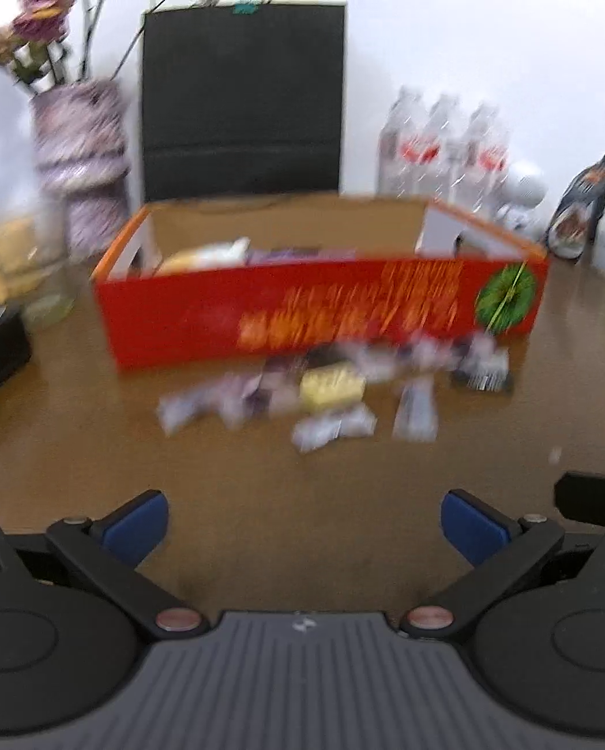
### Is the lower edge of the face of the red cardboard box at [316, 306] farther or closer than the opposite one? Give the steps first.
Normal (right, down, forward): (0.19, 0.59, -0.79)
Result: Farther.

